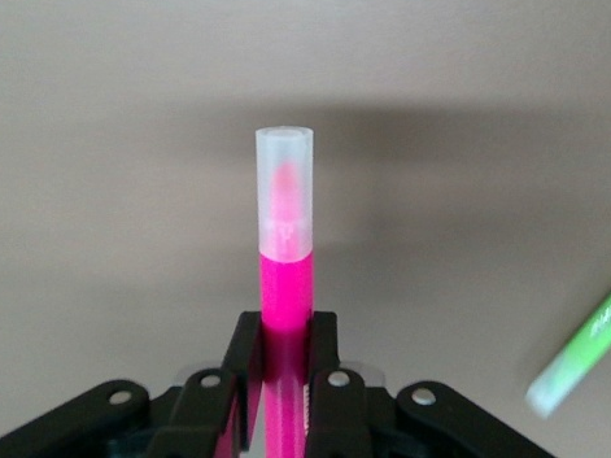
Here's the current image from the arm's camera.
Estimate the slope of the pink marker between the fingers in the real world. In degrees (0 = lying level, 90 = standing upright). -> 7°.
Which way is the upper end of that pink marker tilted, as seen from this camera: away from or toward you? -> Toward.
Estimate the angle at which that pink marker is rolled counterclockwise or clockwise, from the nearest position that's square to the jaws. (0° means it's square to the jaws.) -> CW by 2°.
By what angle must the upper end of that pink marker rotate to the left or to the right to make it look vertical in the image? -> 0°.
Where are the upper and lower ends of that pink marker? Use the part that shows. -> [285, 127] and [284, 457]
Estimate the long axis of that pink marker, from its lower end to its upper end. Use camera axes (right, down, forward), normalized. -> (0.01, -0.96, -0.29)
